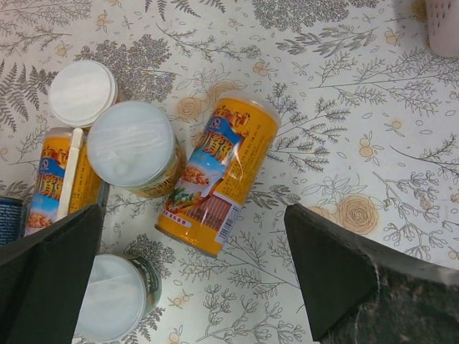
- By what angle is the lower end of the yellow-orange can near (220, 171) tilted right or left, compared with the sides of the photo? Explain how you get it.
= Ends: lower (186, 244); upper (255, 96)
Result: Left by 25 deg
